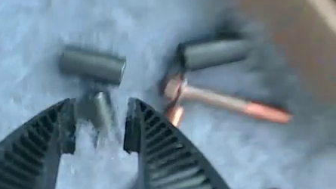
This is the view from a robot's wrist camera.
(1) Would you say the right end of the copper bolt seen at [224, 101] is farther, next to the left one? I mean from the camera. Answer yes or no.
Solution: yes
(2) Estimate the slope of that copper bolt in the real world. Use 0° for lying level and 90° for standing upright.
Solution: 6°
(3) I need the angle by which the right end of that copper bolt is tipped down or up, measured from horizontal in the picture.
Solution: 15° down
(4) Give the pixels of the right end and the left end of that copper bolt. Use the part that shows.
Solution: [291, 119] and [166, 85]
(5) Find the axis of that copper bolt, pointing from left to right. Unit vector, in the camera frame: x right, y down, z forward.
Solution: (0.92, 0.24, 0.32)
